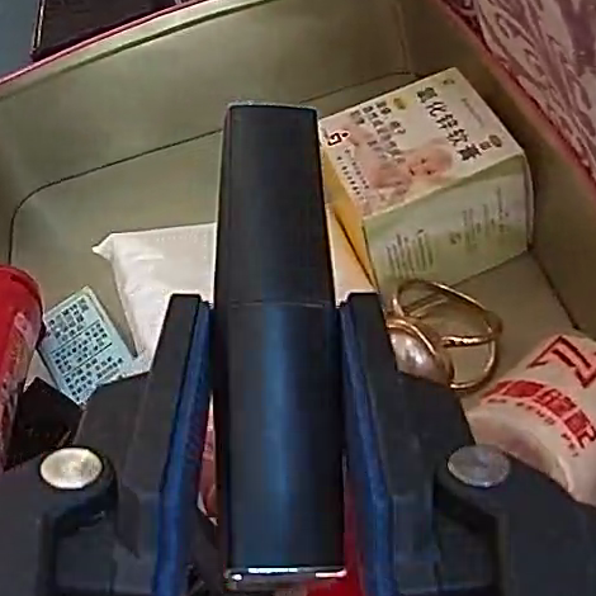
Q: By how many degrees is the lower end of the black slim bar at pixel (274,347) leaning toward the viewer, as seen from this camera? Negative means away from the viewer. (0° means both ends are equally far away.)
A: 21
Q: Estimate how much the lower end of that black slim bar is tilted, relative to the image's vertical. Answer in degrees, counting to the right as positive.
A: 1
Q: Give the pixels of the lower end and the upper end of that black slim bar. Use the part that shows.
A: (279,588) and (269,104)
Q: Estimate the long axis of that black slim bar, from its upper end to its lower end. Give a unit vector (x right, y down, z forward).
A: [0.03, 0.92, -0.39]
